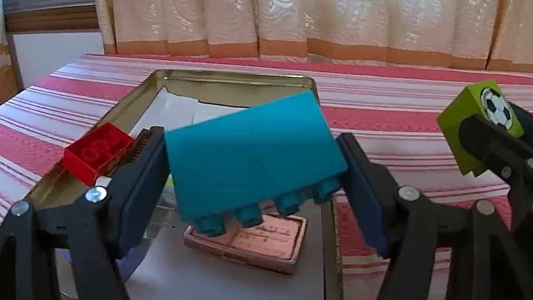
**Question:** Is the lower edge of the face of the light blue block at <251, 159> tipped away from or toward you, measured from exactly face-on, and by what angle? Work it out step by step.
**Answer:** Normal (right, down, forward): [-0.01, -0.34, -0.94]
Result: 18 degrees toward me

